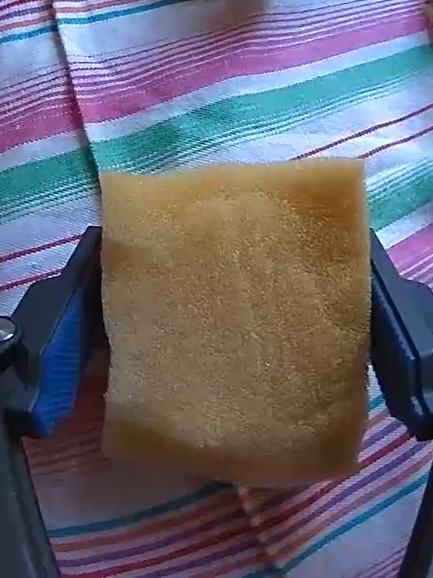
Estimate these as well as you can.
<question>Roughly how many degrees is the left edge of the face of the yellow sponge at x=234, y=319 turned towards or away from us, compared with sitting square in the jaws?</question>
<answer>Away from us by 1 deg.</answer>
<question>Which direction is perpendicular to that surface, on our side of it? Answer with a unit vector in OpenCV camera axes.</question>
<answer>x=-0.02, y=-0.15, z=-0.99</answer>
